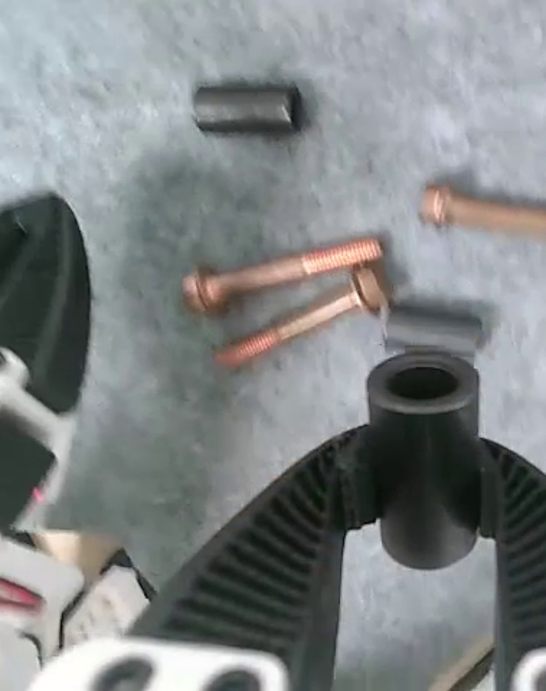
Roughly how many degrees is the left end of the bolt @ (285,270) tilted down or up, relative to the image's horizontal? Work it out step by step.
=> Ends: left (184,297); right (380,245)
Result: 15° down.
